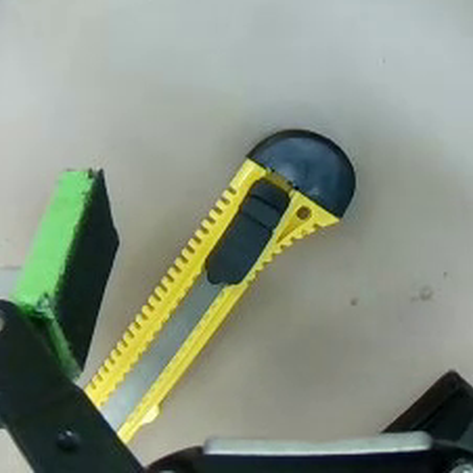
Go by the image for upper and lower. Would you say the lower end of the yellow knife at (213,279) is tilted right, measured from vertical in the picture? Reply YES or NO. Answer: NO
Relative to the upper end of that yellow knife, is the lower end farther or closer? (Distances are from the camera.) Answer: Farther
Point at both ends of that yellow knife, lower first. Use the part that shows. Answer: (98,420) and (324,135)
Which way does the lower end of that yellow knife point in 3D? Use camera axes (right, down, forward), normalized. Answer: (-0.59, 0.77, 0.22)
